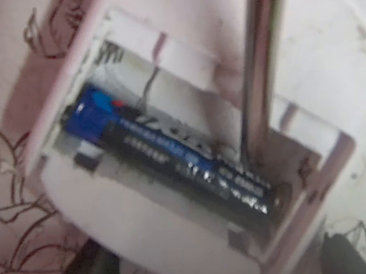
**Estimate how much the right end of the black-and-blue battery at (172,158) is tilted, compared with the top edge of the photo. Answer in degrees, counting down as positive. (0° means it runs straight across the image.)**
30

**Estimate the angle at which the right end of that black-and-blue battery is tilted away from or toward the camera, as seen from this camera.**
away from the camera by 8 deg

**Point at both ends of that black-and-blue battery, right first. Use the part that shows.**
(275,217) and (71,101)

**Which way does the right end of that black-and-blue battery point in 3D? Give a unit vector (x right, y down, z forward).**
x=0.88, y=0.47, z=0.13

